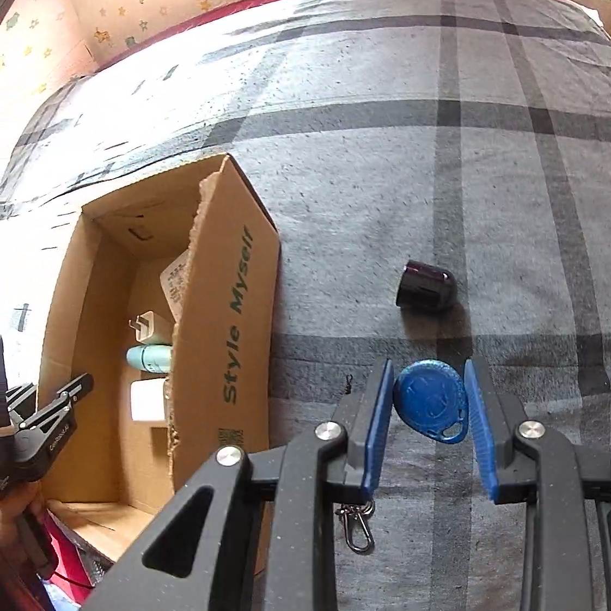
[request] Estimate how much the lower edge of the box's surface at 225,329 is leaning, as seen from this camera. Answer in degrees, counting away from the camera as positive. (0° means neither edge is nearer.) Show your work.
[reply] Normal (right, down, forward): x=0.93, y=-0.06, z=-0.36
Result: -4
